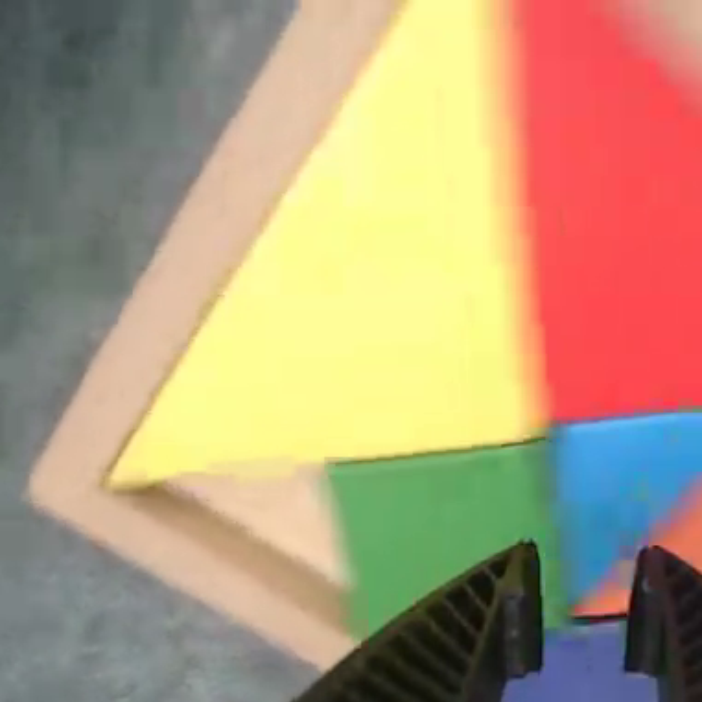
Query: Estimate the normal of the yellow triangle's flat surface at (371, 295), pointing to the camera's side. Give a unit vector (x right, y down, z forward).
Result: (-0.23, 0.35, -0.91)
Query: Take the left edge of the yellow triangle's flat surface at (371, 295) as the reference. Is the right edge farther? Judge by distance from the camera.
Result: no
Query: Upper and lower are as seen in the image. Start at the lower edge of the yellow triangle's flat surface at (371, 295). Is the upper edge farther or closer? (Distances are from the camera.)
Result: closer
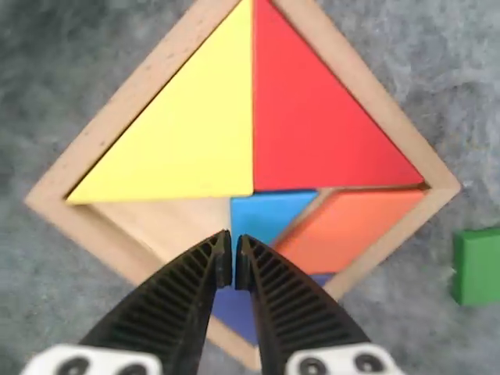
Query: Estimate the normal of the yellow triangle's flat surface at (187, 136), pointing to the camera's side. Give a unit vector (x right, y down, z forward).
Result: (0.09, 0.29, -0.95)
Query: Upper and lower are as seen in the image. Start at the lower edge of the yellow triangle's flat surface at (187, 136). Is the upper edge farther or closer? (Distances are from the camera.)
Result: closer
